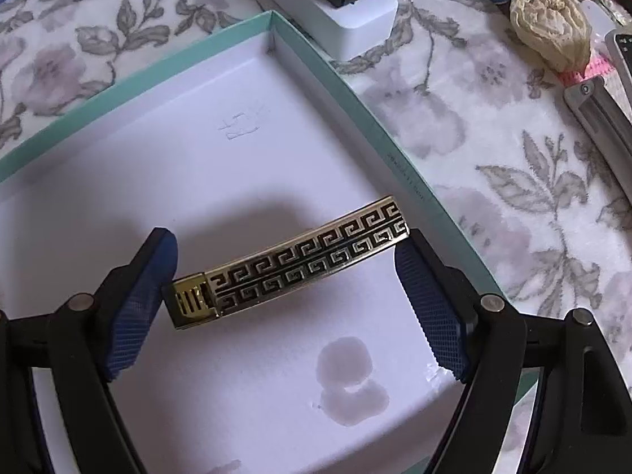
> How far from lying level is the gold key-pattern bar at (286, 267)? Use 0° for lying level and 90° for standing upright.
0 degrees
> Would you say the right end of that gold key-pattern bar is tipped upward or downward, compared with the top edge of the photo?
Up
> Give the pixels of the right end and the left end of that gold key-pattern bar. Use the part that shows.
(402, 212) and (167, 312)
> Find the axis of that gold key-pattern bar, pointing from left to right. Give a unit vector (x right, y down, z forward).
x=0.90, y=-0.41, z=0.14
